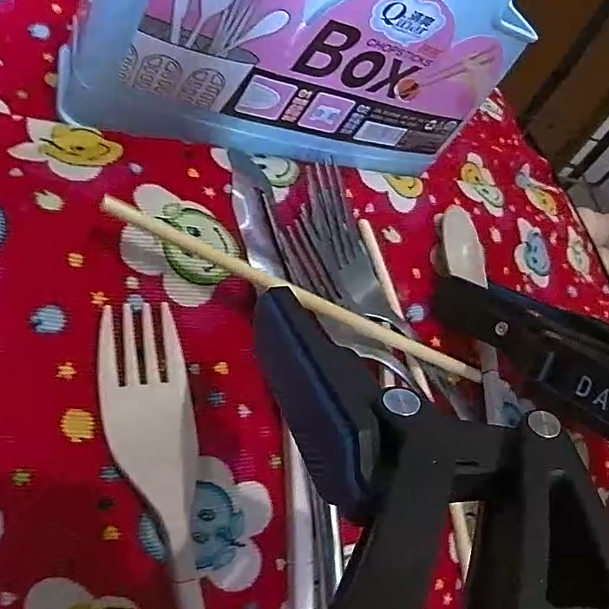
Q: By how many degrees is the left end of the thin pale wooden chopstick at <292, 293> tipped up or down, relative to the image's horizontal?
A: Up by 25 deg.
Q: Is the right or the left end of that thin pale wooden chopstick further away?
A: Right.
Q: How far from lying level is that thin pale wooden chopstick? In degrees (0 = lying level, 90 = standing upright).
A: 3 deg.
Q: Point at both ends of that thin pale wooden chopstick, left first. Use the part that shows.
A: <100, 201> and <481, 377>
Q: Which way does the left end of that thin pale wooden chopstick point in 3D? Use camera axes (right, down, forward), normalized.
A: [-0.82, -0.38, -0.43]
